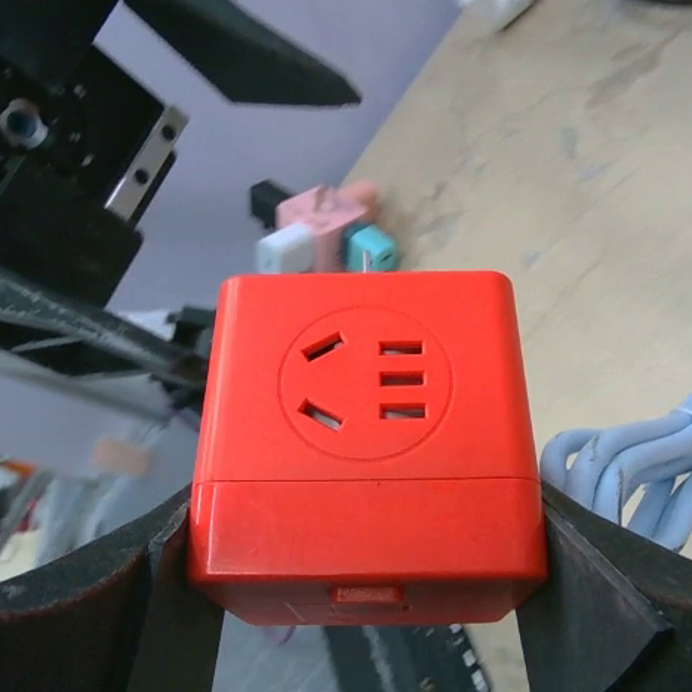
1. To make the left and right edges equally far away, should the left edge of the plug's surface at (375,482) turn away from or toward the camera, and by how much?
Turn it 1° toward the camera.
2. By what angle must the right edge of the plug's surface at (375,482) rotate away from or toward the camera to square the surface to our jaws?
Turn it 1° away from the camera.
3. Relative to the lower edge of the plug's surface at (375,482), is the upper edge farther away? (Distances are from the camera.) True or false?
True.
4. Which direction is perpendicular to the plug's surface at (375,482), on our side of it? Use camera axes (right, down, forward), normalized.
(-0.05, -0.48, -0.87)
